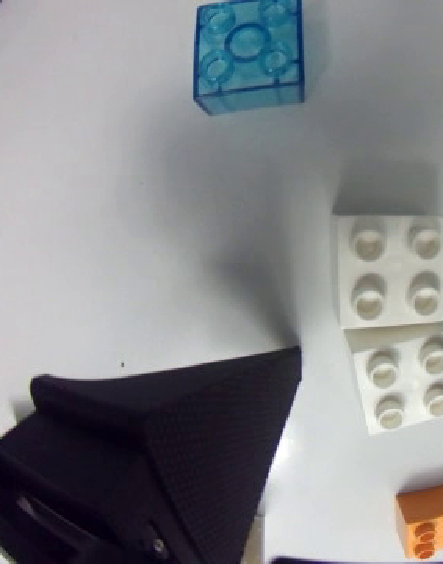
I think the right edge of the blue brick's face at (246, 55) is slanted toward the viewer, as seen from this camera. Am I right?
yep
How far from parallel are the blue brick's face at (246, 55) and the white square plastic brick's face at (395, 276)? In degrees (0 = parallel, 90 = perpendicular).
4°
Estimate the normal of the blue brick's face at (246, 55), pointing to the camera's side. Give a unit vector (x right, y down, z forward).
x=-0.23, y=0.26, z=-0.94
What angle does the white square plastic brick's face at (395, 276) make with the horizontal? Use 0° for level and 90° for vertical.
2°
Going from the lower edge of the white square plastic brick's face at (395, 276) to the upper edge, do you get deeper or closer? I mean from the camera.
closer
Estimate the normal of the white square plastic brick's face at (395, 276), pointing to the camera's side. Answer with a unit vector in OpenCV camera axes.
x=-0.24, y=0.21, z=-0.95
